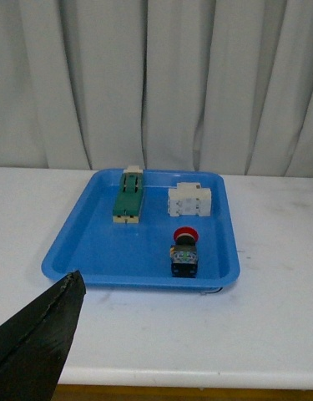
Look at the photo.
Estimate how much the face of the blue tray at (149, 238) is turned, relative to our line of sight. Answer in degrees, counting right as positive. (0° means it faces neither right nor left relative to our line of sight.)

-3

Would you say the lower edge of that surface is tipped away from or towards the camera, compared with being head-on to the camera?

towards

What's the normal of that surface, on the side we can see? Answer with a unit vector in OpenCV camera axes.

[-0.02, -0.86, -0.52]

